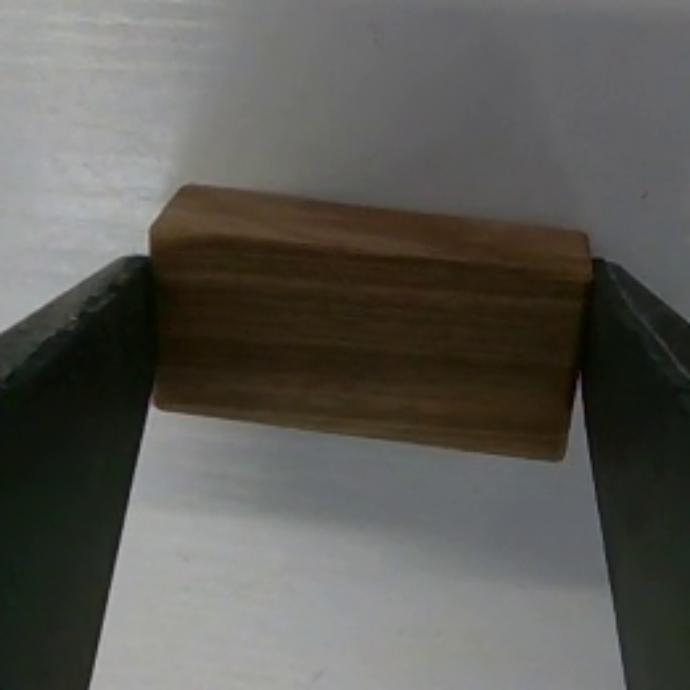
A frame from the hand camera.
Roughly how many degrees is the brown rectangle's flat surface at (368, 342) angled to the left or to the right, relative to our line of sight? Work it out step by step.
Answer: Normal (right, down, forward): [-0.14, 0.52, -0.85]
Result: Left by 8°.
